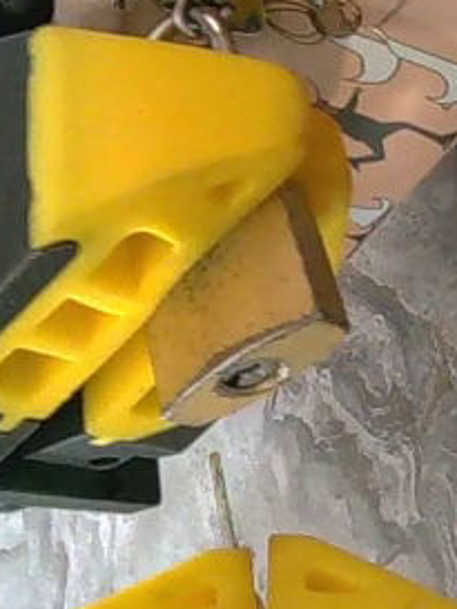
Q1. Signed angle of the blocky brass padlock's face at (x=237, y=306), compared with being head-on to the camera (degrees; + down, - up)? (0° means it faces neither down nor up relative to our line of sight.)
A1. -20

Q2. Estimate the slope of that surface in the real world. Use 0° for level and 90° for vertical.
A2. 24 degrees

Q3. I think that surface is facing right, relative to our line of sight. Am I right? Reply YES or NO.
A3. NO

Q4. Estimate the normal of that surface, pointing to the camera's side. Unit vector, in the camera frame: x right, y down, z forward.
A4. [-0.60, -0.28, -0.75]

